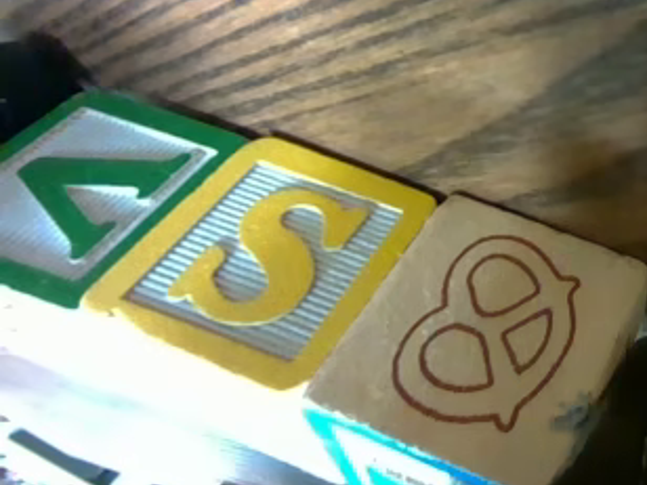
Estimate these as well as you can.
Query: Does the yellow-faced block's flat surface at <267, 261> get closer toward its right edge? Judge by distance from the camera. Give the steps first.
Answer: Normal (right, down, forward): (-0.35, -0.46, -0.82)
Result: yes
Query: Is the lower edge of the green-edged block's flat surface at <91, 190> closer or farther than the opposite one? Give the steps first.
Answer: Normal (right, down, forward): (-0.33, -0.48, -0.81)
Result: closer
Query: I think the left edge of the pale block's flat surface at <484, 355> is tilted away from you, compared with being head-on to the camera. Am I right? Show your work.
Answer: Normal (right, down, forward): (-0.32, -0.45, -0.83)
Result: yes
